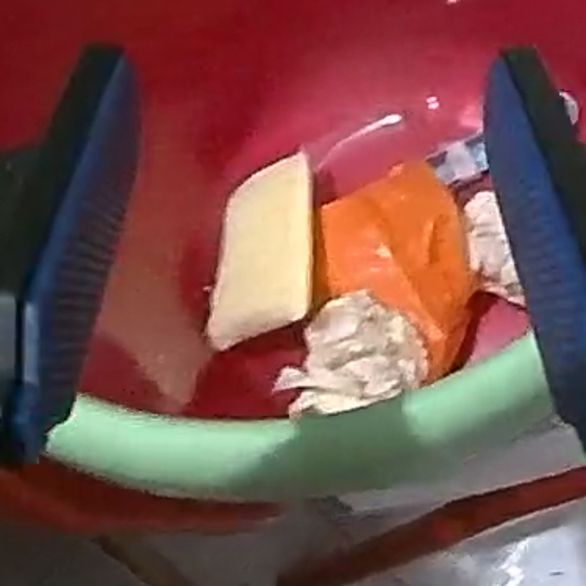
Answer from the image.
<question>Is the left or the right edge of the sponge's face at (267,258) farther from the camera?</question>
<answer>Left.</answer>
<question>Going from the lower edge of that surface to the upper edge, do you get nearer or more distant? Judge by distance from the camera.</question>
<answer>More distant.</answer>
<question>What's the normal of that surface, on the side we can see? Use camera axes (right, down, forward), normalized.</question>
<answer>x=-0.37, y=-0.49, z=-0.79</answer>
